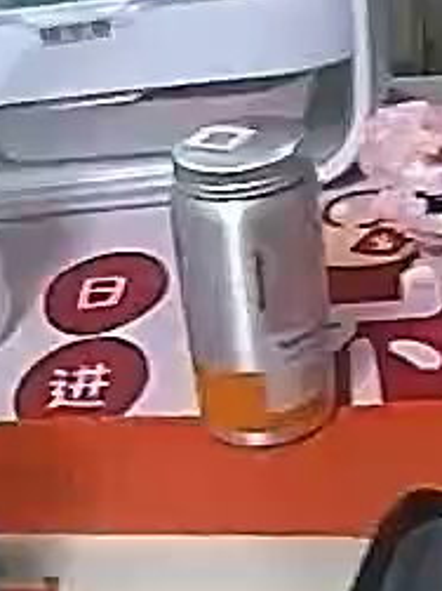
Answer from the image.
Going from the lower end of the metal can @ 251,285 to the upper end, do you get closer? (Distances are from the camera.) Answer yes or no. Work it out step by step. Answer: Ends: upper 234,123; lower 270,446
Axis, lower to upper (right, down, forward): (-0.12, -0.89, -0.44)
Result: yes
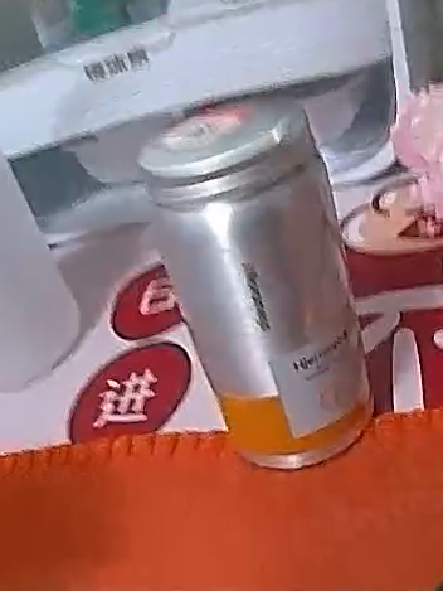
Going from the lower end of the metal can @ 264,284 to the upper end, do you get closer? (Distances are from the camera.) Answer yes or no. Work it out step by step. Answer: Ends: upper 220,107; lower 314,462
Axis, lower to upper (right, down, forward): (-0.28, -0.86, -0.43)
Result: yes
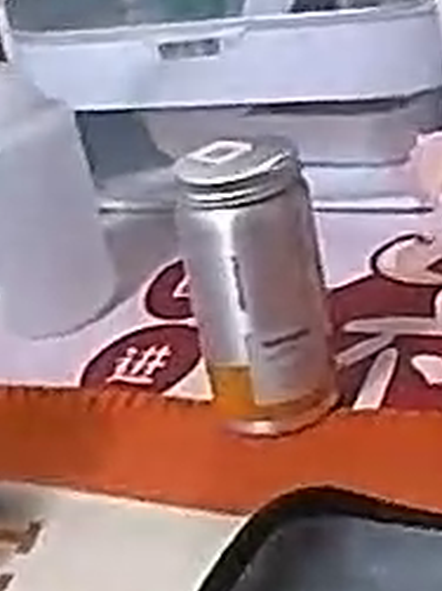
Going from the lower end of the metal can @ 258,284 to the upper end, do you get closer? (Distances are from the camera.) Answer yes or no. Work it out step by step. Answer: Ends: upper 230,138; lower 287,431
Axis, lower to upper (right, down, forward): (-0.20, -0.90, -0.39)
Result: yes
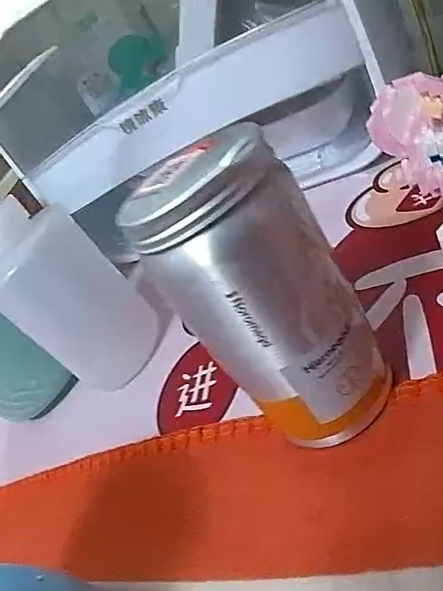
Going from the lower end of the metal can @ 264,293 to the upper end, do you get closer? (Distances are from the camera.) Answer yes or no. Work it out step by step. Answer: Ends: upper 177,152; lower 358,433
Axis, lower to upper (right, down, forward): (-0.54, -0.73, -0.41)
Result: yes
